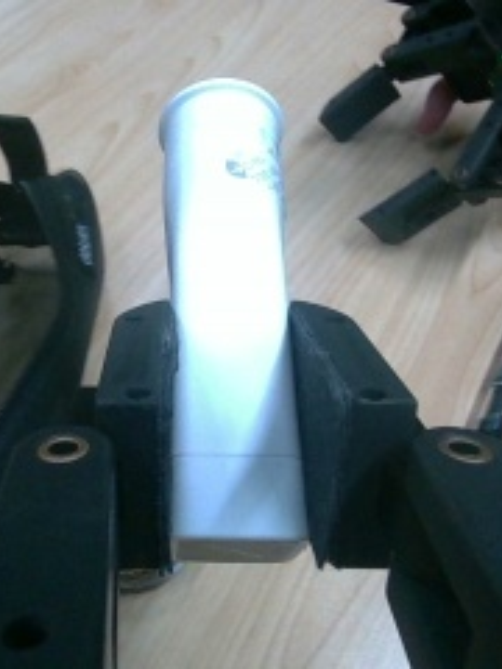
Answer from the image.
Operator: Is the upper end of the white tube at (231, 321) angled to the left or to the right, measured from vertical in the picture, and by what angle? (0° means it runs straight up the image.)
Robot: 3 deg left
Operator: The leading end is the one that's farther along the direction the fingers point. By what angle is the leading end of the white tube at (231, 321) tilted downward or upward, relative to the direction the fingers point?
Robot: 44 deg up
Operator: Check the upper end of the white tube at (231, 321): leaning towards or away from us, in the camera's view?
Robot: away
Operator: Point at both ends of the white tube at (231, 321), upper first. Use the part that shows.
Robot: (216, 78) and (245, 562)
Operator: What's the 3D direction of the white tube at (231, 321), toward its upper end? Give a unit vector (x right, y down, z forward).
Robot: [-0.07, -0.88, 0.46]
